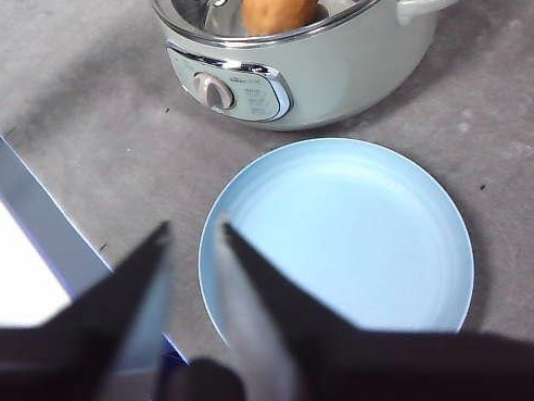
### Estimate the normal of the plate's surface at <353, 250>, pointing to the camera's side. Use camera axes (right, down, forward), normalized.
x=-0.24, y=-0.40, z=-0.89

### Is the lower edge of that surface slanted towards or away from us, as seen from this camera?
Towards

